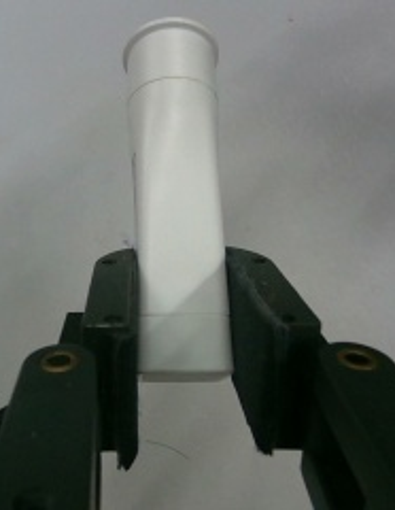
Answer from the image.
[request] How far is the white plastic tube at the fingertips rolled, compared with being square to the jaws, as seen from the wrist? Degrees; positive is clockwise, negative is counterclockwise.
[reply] -2
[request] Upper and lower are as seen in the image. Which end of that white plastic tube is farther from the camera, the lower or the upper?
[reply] The upper end.
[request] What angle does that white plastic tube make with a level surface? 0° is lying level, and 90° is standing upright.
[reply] 13 degrees.
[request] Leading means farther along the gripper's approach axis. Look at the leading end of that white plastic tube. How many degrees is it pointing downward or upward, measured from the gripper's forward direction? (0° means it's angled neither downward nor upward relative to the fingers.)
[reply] Upward by 54 degrees.
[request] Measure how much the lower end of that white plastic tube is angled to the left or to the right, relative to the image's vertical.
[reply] To the right by 4 degrees.
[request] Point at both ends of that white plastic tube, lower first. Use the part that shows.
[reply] (187,380) and (164,19)
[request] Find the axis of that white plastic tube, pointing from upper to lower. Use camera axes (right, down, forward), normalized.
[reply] x=0.07, y=0.95, z=-0.31
